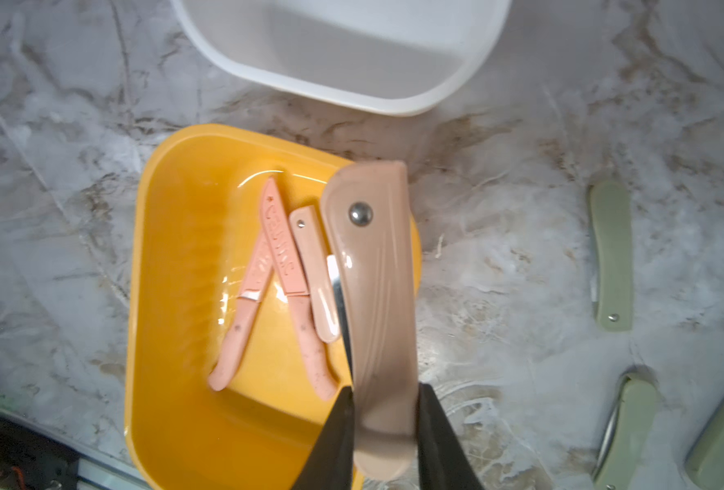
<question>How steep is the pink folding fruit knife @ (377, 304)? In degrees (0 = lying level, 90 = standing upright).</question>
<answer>4 degrees</answer>
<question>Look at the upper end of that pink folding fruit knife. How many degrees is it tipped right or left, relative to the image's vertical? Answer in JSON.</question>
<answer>{"direction": "left", "degrees": 6}</answer>
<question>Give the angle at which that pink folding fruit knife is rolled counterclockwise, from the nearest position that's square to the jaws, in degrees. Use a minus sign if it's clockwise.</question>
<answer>6</answer>
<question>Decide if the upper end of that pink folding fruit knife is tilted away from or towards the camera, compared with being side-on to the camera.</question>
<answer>towards</answer>
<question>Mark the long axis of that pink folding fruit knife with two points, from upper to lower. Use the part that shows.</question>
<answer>(363, 162) and (395, 479)</answer>
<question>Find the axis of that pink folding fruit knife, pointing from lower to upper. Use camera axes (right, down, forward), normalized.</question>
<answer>[-0.11, -0.96, -0.24]</answer>
